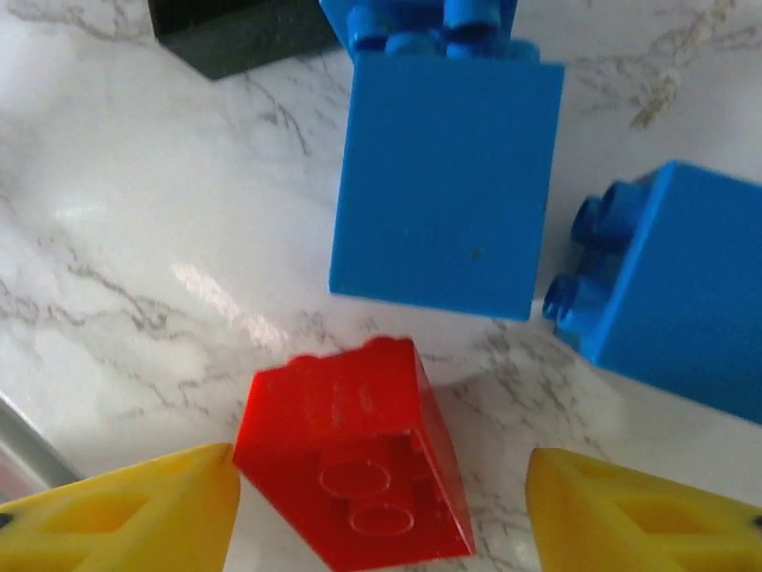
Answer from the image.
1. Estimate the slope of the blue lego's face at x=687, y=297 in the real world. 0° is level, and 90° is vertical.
3°
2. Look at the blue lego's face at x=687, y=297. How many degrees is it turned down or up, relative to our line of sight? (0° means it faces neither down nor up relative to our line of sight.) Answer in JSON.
{"direction": "down", "degrees": 5}
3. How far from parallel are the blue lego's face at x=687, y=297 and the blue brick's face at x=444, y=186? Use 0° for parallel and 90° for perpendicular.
4°
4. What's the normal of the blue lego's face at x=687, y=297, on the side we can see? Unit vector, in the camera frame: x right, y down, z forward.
x=-0.20, y=0.05, z=-0.98
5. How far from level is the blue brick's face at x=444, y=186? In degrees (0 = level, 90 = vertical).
1°
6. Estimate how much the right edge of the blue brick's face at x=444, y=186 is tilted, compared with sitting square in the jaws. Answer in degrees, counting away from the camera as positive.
-8
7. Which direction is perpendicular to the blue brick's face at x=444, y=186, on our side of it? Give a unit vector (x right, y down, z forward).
x=-0.15, y=0.02, z=-0.99
